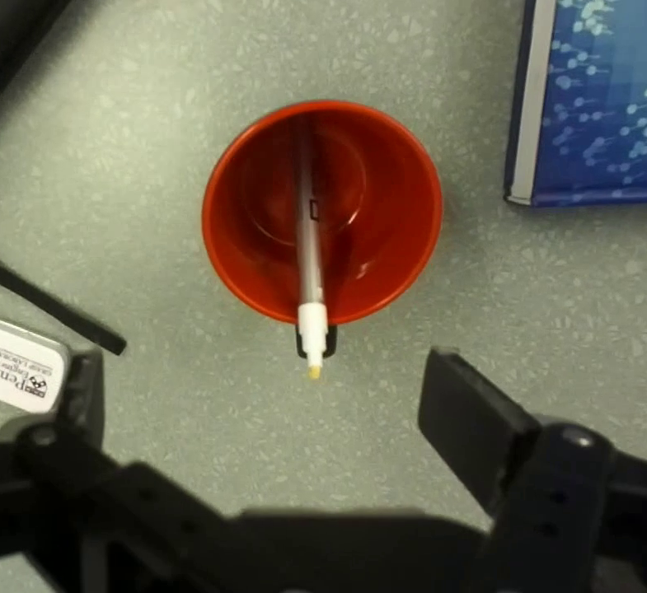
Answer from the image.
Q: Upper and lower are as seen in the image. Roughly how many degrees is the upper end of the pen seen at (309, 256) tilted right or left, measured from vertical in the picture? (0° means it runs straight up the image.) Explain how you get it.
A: Ends: upper (303, 131); lower (315, 379)
Result: 3 deg left
